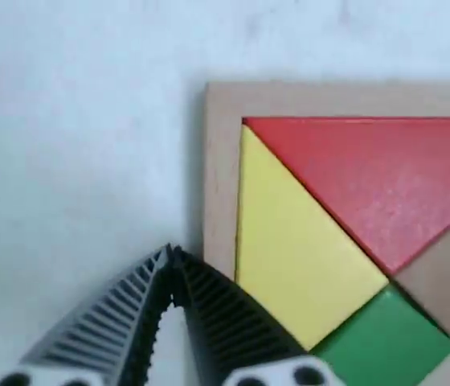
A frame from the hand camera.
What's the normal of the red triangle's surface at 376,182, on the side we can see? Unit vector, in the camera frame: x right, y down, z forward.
[0.15, 0.30, -0.94]
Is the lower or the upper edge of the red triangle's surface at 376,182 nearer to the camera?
upper
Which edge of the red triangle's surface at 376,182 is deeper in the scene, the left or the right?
right
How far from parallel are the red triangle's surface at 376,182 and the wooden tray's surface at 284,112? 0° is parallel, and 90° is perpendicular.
0°
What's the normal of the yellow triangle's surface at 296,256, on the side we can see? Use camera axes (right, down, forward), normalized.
[0.20, 0.27, -0.94]
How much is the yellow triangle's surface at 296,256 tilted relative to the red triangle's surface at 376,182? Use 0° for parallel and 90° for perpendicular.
4°
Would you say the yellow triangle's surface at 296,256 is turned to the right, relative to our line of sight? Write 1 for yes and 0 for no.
1
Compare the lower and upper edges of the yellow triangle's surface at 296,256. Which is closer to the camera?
upper
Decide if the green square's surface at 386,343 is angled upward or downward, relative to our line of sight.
down
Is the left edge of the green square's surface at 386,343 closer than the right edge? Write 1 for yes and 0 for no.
1
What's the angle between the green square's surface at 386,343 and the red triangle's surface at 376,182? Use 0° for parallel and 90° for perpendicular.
9°
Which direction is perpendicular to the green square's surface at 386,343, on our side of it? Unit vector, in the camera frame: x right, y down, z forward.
[0.14, 0.15, -0.98]
